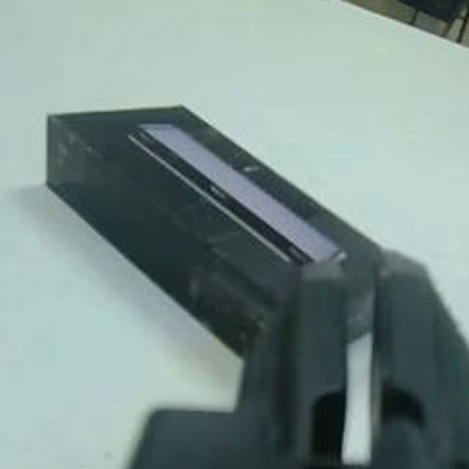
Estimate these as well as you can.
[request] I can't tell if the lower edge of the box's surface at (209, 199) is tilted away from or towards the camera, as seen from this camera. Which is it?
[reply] towards the camera
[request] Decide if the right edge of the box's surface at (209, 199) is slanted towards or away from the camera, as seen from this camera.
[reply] away from the camera
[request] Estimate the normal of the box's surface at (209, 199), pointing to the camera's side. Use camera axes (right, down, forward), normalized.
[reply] [0.19, -0.79, -0.58]
